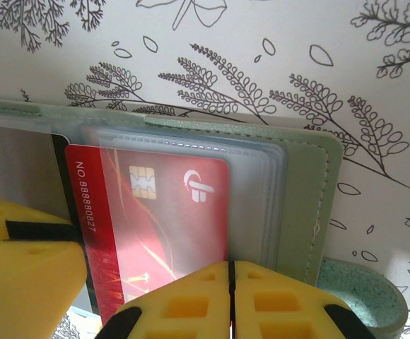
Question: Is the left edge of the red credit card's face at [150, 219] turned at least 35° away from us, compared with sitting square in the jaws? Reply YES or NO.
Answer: NO

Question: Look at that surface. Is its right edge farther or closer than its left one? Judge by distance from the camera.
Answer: closer

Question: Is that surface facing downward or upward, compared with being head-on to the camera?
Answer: downward

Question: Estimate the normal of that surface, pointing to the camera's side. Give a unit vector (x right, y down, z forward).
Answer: x=-0.31, y=0.35, z=-0.88

